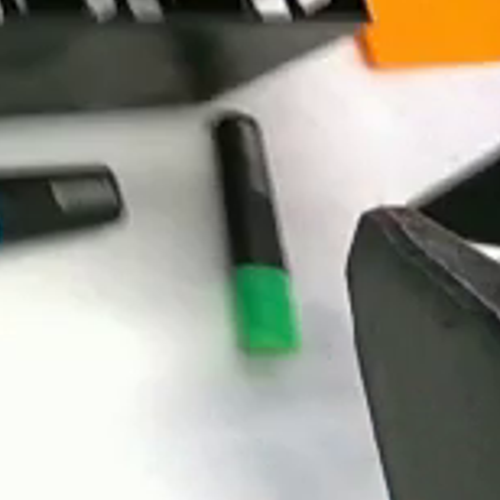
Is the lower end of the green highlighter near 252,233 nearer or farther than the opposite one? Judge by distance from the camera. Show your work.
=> Ends: lower 273,357; upper 232,112
Axis, upper to lower (right, down, forward): [0.15, 0.95, -0.29]
Result: Nearer.
